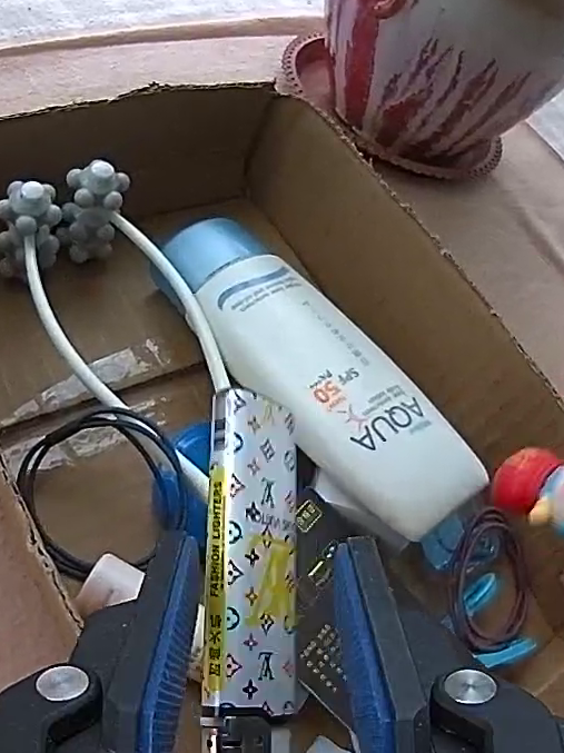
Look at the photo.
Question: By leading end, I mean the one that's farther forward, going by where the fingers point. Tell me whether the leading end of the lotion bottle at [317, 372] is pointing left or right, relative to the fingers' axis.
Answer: Left

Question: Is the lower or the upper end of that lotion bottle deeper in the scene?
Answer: Upper

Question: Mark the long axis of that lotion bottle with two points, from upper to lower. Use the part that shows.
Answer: [186, 223] and [447, 523]

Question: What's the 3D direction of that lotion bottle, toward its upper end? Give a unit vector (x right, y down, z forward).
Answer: (-0.58, -0.70, 0.42)

